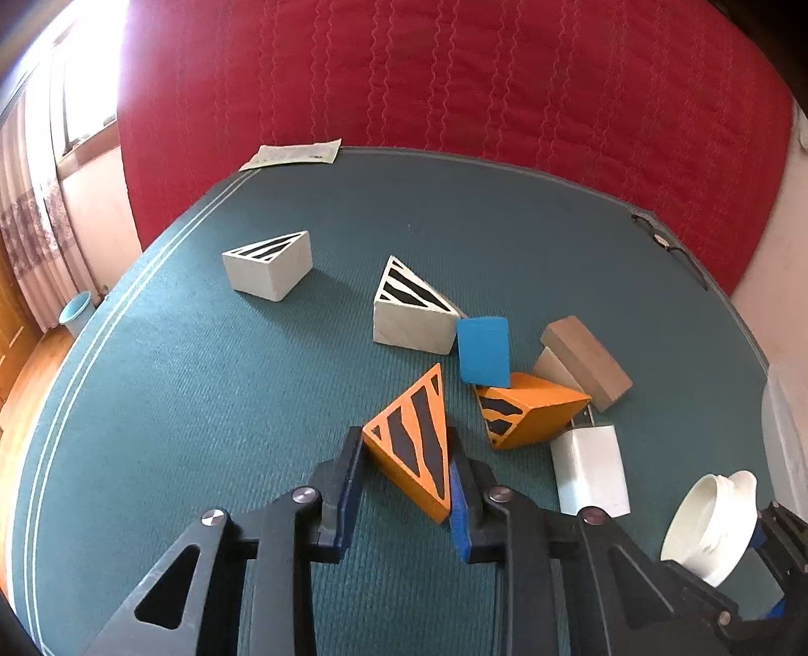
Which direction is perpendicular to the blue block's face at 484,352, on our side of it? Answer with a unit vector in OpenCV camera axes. x=-0.74, y=0.10, z=-0.67
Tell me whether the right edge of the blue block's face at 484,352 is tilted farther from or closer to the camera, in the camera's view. Closer
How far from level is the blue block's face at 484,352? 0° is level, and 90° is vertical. 69°
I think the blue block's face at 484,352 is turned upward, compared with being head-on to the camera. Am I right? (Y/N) N
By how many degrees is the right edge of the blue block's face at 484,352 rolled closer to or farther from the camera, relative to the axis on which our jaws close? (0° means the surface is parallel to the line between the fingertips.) 48° closer
